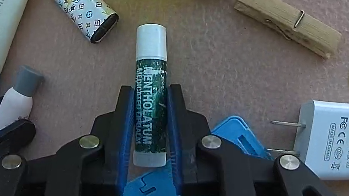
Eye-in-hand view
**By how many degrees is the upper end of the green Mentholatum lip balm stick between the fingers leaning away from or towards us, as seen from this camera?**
5 degrees away from us.

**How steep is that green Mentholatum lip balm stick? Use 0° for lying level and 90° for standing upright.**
1 degree.

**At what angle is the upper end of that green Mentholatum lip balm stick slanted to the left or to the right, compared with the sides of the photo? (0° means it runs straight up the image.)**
0 degrees.

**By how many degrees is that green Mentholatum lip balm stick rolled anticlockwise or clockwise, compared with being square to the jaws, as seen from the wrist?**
0 degrees.

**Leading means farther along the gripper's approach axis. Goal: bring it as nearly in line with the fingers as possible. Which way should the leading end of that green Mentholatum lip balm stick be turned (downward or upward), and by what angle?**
Turn it 55 degrees downward.

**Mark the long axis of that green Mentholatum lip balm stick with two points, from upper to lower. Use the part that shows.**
column 151, row 23 and column 151, row 167

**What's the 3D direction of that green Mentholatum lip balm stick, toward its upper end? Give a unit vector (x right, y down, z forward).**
(-0.02, -1.00, 0.08)

